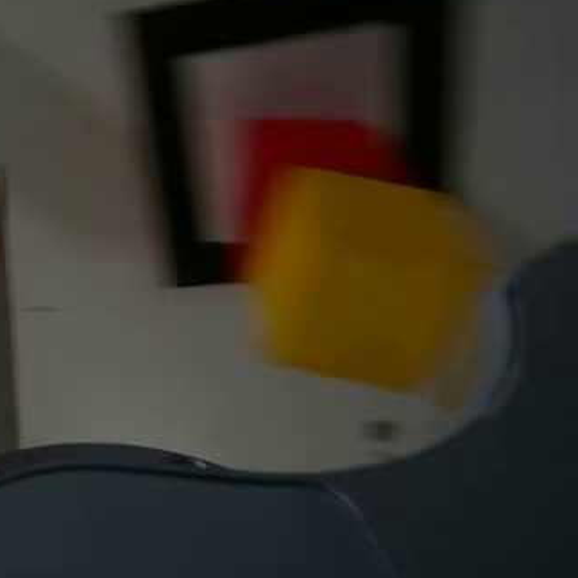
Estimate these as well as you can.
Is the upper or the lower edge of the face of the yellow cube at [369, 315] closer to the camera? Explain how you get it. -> Normal (right, down, forward): [0.10, 0.47, -0.87]
Result: The upper edge
